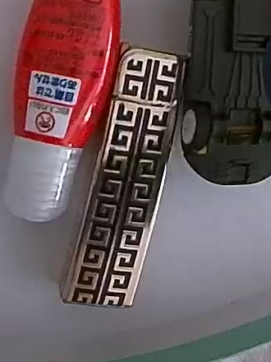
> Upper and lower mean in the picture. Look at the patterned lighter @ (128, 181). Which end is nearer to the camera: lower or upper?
upper
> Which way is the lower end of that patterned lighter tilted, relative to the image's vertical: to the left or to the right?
left
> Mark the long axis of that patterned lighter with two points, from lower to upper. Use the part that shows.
(93, 309) and (157, 50)
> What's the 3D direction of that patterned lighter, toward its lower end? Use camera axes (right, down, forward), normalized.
[-0.20, 0.97, 0.13]
